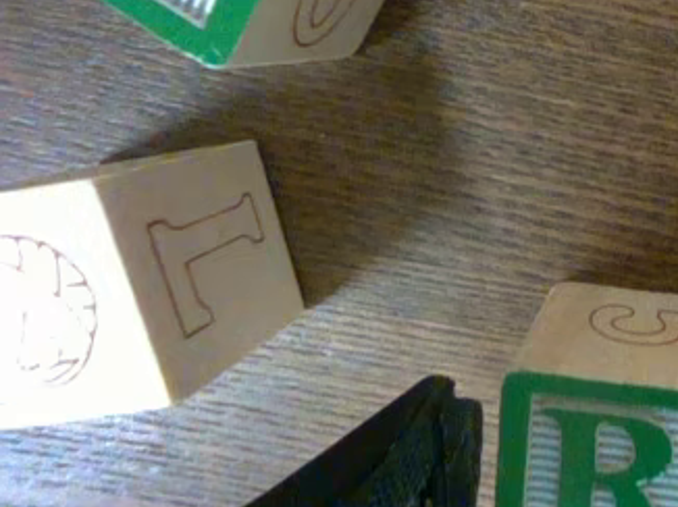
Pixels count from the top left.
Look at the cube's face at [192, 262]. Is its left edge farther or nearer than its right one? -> nearer
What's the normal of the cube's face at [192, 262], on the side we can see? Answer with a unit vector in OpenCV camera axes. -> x=0.85, y=-0.11, z=-0.52
